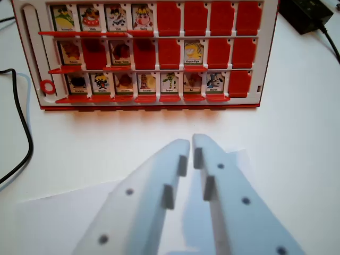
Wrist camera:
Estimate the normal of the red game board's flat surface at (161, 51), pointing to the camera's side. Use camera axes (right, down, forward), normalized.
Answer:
[0.01, 0.46, -0.89]
